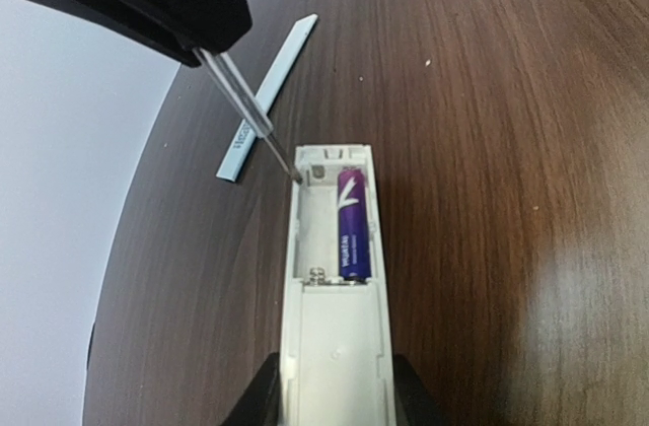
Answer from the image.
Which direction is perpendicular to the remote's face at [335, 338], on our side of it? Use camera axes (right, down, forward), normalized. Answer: x=-0.07, y=-0.62, z=-0.78
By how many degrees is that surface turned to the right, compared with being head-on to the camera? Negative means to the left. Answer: -3
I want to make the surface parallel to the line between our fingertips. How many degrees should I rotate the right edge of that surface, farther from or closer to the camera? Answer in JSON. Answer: {"turn": "farther", "degrees": 3}
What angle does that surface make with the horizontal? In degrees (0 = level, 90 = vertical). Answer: 40°
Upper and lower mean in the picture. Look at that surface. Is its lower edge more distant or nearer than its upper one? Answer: nearer
